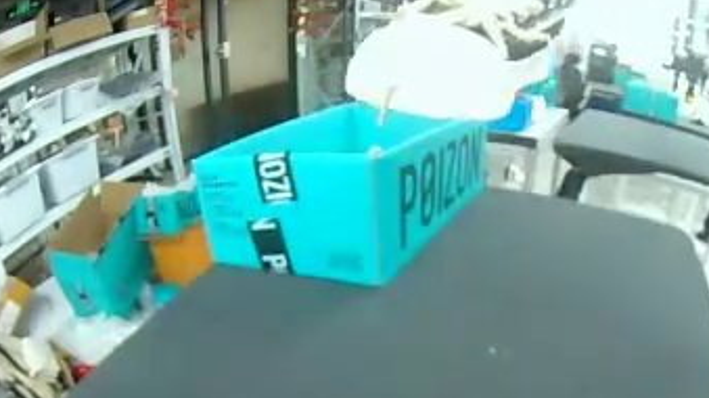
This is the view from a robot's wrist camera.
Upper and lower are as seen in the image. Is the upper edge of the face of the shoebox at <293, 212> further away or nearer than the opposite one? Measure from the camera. Nearer
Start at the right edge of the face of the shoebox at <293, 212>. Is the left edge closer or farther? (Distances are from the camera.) Farther
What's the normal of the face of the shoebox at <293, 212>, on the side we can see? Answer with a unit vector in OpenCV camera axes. [-0.49, 0.33, -0.81]
